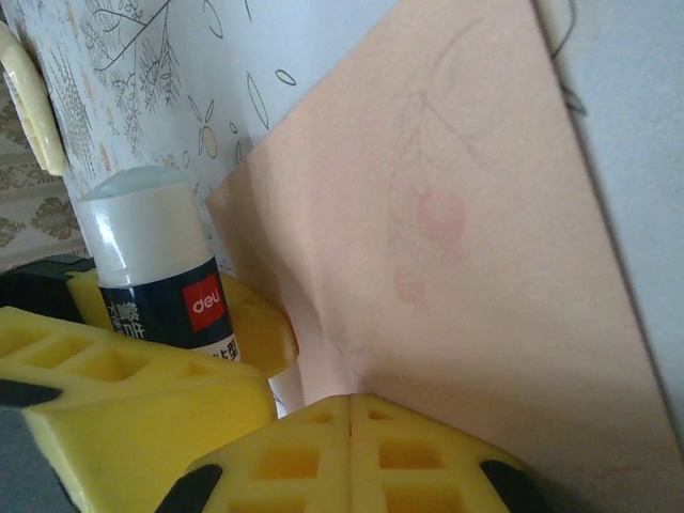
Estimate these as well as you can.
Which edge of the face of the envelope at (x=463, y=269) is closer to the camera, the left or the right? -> the right edge
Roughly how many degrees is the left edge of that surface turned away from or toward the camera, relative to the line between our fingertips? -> 51° away from the camera
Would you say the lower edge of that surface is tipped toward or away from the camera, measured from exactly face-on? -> away from the camera
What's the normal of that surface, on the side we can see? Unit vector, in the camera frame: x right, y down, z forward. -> (-0.78, 0.27, -0.57)
